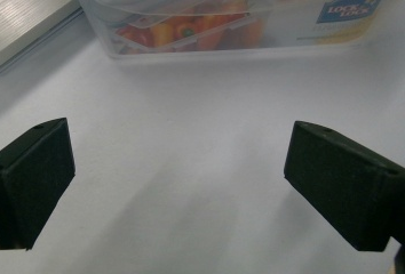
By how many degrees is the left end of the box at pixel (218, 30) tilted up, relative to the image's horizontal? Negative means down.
-2
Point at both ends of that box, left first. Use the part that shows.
(85, 34) and (385, 25)
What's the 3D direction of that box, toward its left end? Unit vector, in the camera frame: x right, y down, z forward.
(-1.00, -0.01, -0.07)
